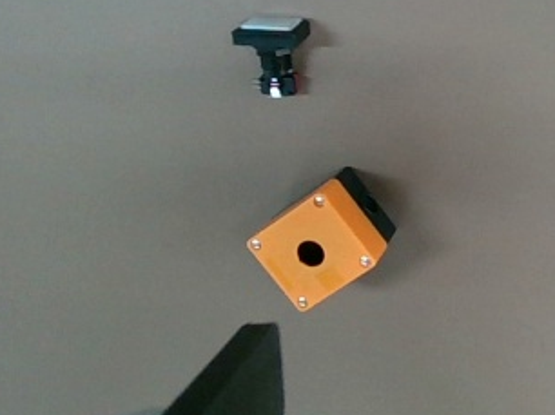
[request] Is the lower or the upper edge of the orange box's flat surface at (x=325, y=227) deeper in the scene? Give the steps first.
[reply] Normal (right, down, forward): [-0.41, 0.37, -0.84]
Result: The lower edge
